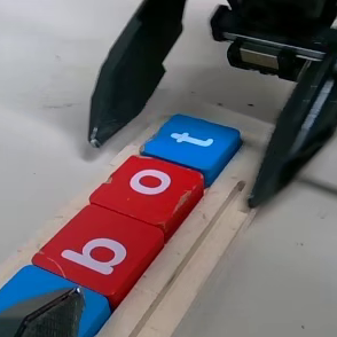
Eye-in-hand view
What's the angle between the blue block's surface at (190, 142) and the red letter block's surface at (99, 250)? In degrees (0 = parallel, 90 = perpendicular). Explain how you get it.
Normal (right, down, forward): [-0.03, -0.82, -0.58]
Other normal: [-0.04, -0.82, -0.57]
Result: 0°

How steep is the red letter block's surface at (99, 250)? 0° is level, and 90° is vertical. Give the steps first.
Normal (right, down, forward): [-0.04, -0.82, -0.57]
Up: [-0.04, -0.82, -0.58]
Result: 0°

